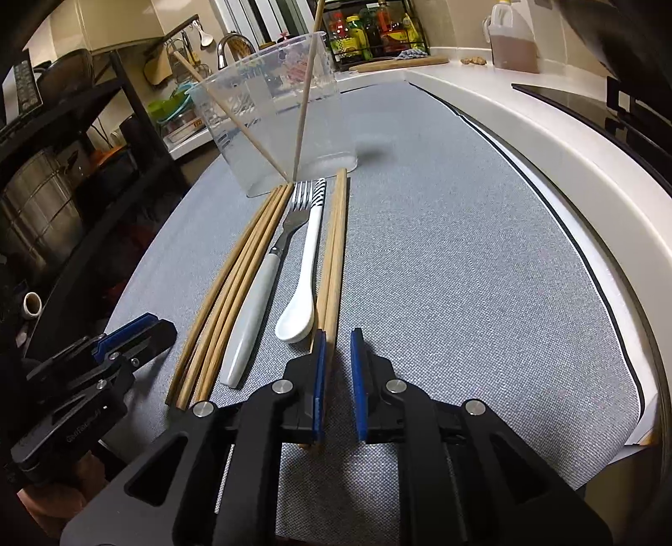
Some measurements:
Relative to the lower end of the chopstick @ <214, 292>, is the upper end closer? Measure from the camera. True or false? false
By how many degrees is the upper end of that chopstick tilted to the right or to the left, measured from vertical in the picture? right by 27 deg
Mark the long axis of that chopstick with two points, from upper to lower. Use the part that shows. <276, 186> and <167, 404>
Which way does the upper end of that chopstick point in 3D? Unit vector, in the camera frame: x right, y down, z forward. x=0.18, y=-0.76, z=0.62
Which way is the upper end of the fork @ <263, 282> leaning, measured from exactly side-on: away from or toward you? away
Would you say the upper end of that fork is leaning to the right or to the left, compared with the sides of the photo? right
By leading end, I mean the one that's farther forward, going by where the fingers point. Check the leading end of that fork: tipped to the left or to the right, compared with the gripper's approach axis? right
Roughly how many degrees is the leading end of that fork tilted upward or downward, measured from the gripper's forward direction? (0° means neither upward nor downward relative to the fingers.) up by 33 deg
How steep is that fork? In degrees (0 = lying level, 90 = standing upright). 4 deg
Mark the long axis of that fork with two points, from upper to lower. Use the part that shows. <310, 181> and <224, 385>
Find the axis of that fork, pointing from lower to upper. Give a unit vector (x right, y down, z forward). x=0.15, y=-0.73, z=0.67
